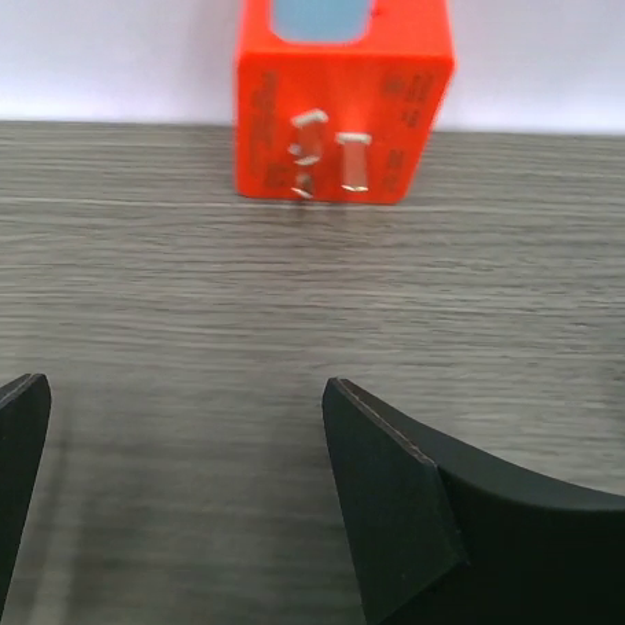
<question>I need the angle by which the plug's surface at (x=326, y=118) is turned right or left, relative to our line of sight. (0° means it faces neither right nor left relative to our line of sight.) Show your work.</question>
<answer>Normal (right, down, forward): [0.04, 0.88, -0.47]
Result: right by 6°</answer>
